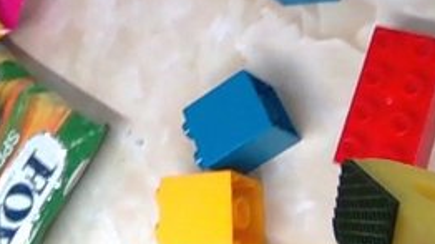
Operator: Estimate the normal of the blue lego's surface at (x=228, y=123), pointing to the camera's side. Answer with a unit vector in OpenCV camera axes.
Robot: (-0.50, -0.21, -0.84)
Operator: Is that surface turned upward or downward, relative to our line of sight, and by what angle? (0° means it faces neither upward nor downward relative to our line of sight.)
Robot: Up by 13 deg
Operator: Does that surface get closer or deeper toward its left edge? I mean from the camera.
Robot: Deeper
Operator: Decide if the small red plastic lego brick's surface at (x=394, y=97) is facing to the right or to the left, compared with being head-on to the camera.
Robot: Left
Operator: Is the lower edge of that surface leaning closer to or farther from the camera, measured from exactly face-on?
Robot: Closer
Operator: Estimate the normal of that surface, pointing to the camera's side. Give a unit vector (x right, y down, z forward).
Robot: (-0.48, -0.21, -0.85)
